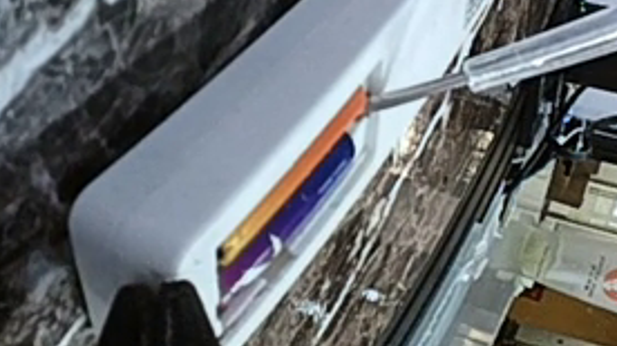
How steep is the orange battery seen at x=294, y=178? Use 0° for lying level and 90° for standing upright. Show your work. Ends: lower x=218, y=263; upper x=367, y=91
Axis, upper to lower (right, down, forward): (-0.51, 0.61, -0.60)
Up: (0.88, 0.32, -0.36)
Result: 2 deg
